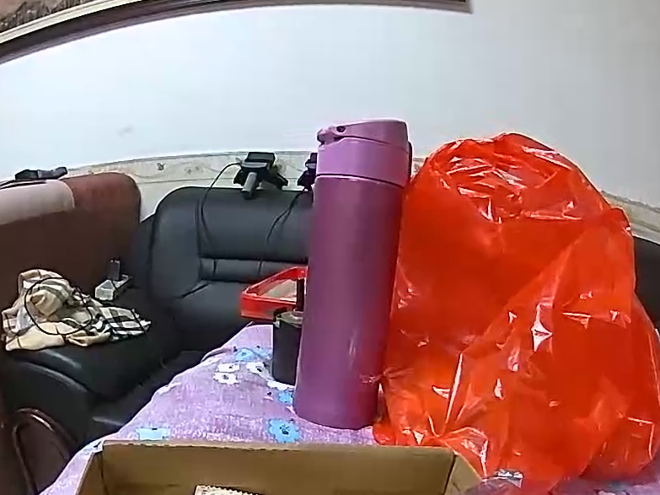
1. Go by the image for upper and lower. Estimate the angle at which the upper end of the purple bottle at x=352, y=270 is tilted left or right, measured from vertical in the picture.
5° right.
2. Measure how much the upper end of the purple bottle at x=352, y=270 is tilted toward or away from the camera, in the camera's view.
2° toward.
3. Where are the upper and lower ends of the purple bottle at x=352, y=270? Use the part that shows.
x=363, y=115 and x=333, y=426
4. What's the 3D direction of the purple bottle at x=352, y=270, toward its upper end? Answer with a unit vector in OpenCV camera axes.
x=0.10, y=-0.99, z=0.00
